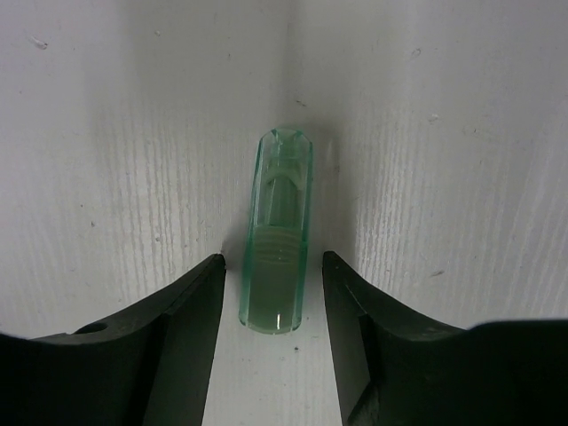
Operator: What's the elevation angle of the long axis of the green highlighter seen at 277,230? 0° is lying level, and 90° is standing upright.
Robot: 8 degrees
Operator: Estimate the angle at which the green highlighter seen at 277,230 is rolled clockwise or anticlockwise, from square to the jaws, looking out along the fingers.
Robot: Clockwise by 8 degrees
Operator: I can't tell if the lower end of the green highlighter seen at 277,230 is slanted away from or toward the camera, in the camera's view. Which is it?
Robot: Away from the camera
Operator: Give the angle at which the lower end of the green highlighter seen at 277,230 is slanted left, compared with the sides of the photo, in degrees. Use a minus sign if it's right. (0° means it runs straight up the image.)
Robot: 5
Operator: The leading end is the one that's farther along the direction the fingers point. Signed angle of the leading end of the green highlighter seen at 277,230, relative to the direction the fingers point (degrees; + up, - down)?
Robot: 49
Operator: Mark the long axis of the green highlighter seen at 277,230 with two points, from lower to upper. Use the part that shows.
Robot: 268,333 and 286,129
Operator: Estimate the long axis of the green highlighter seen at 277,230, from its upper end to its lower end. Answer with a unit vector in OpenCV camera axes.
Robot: (-0.09, 0.98, 0.16)
